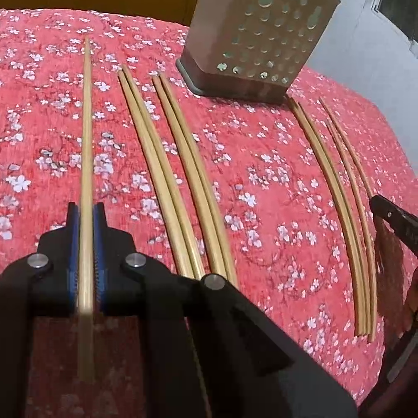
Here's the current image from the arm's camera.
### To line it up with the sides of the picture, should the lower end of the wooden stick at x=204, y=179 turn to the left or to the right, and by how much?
Turn it 19 deg left

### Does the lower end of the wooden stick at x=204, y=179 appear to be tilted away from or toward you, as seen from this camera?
Toward

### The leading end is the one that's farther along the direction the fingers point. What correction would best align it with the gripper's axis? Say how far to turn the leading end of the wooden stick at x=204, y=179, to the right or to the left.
Turn it 4 deg right

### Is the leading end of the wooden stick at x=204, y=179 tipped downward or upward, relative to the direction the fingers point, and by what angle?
36 deg up

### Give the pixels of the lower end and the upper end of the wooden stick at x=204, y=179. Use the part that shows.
x=234, y=288 and x=160, y=73

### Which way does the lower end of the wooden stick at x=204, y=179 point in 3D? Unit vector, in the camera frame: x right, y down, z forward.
(0.30, 0.90, -0.33)

